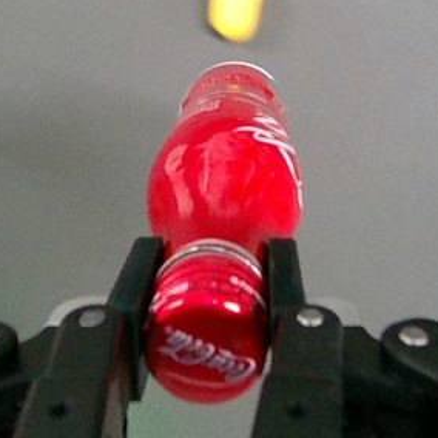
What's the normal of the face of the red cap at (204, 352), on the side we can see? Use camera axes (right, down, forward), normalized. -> [-0.05, 0.39, -0.92]
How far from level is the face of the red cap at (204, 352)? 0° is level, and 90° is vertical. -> 2°
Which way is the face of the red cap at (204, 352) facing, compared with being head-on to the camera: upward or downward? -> down
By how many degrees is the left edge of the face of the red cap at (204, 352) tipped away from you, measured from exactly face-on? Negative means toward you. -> 4
